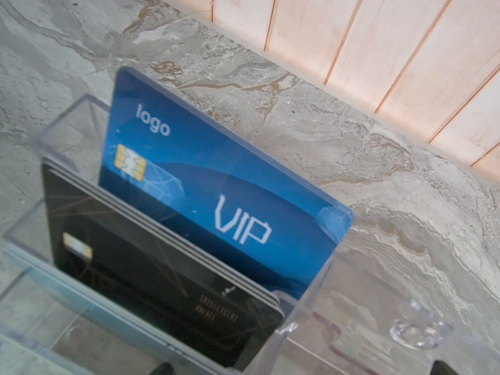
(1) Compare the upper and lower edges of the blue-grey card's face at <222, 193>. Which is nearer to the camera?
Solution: The upper edge.
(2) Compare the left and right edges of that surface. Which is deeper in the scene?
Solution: The left edge.
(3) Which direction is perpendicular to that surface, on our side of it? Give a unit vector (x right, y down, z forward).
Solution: (-0.32, 0.20, -0.93)
